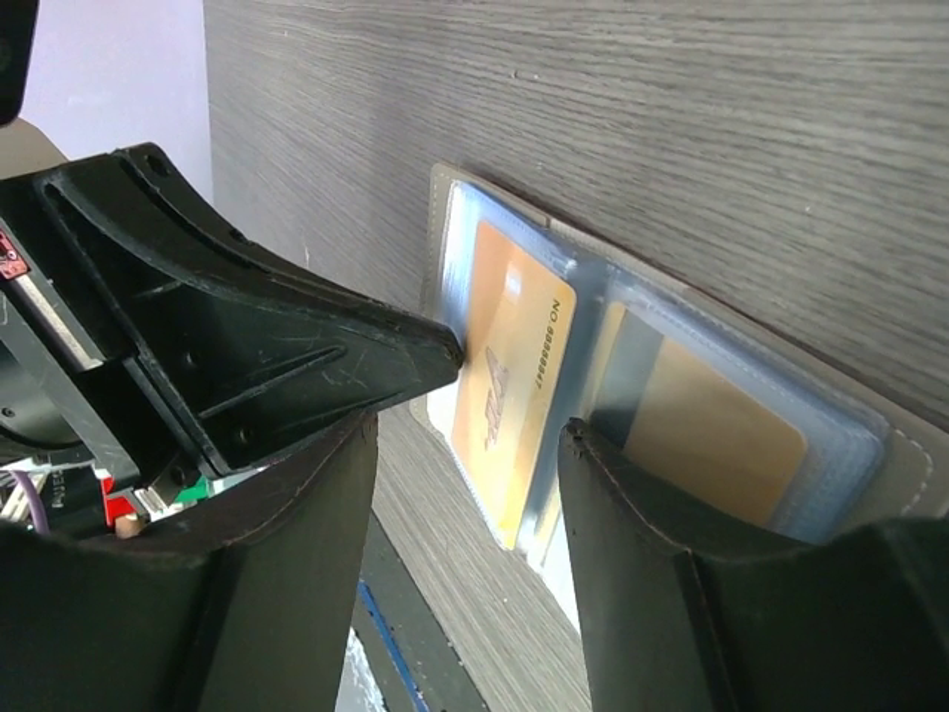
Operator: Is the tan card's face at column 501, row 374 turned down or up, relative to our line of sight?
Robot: Down.
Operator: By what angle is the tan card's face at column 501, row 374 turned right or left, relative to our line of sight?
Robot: 61 degrees left.
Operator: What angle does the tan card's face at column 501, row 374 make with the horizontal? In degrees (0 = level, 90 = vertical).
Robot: 5 degrees.
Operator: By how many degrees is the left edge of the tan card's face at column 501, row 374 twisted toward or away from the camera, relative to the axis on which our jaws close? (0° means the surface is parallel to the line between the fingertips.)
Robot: 62 degrees away.
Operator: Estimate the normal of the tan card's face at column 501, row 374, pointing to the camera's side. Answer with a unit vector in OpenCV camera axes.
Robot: x=-0.89, y=0.10, z=-0.45
